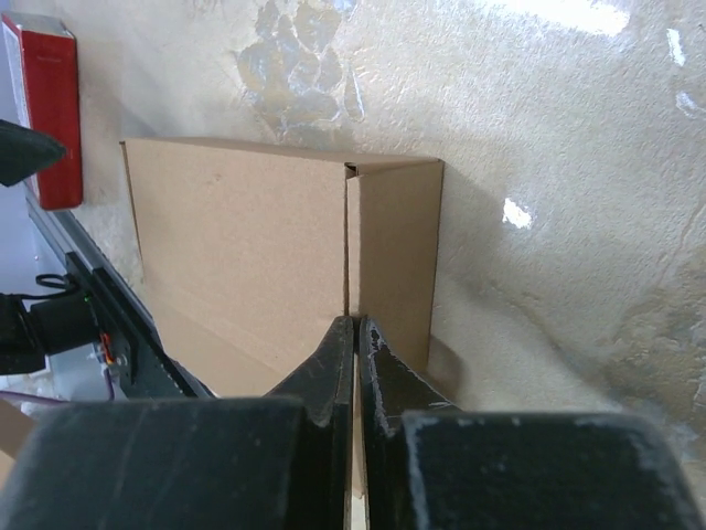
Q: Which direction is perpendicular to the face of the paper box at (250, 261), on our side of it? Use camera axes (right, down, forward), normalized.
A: (-0.69, 0.25, -0.68)
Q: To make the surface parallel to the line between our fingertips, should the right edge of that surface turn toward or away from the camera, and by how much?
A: turn it 42° away from the camera
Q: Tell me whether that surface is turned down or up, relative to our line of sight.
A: down
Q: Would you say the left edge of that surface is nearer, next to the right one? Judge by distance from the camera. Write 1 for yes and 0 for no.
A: 0
